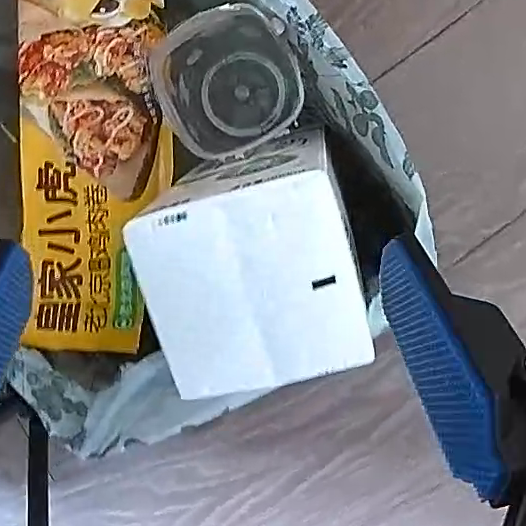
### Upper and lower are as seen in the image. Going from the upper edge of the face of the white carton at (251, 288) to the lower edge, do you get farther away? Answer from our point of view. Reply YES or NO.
YES

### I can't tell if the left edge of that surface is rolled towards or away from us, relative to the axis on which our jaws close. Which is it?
Away.

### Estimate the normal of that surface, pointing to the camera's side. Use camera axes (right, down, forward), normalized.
(-0.07, 0.29, -0.96)

